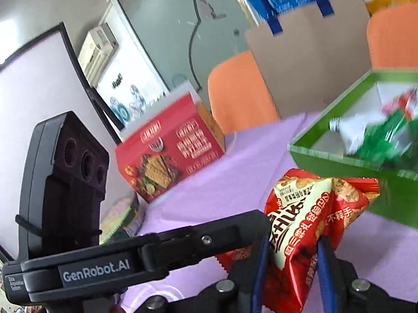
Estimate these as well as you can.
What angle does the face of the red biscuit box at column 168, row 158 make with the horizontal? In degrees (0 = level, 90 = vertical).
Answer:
88°.
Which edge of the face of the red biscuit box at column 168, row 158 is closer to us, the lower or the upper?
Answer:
Upper.
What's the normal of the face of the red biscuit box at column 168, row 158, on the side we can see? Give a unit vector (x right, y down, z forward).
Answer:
x=-0.04, y=0.40, z=-0.91
